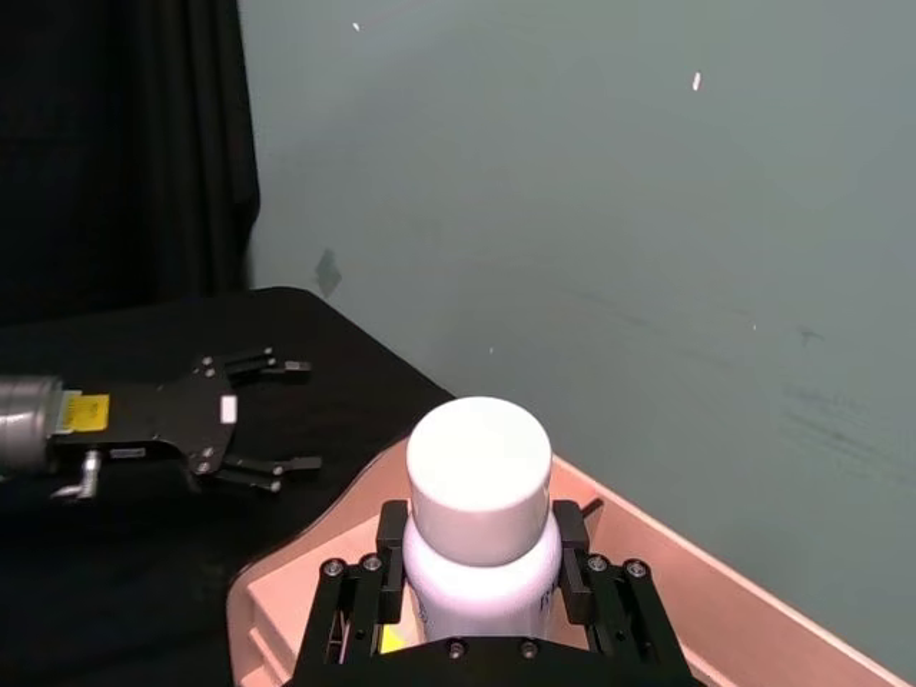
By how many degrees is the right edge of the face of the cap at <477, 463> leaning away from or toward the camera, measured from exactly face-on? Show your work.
Normal (right, down, forward): [-0.06, -0.80, -0.59]
Result: 3° toward the camera
